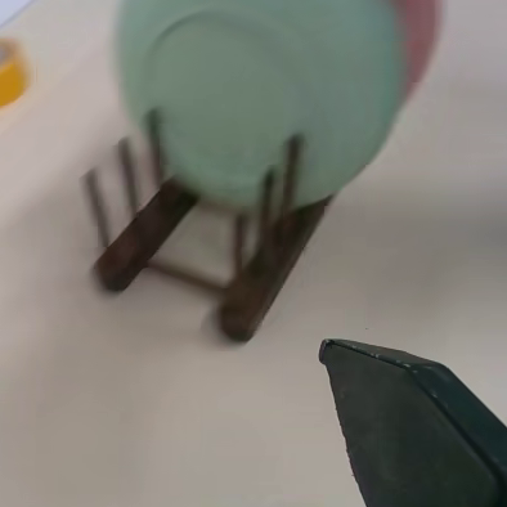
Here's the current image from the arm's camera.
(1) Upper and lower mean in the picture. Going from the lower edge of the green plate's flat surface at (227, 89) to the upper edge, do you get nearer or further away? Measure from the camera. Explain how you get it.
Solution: Normal (right, down, forward): x=-0.32, y=0.63, z=-0.71
Result: Nearer
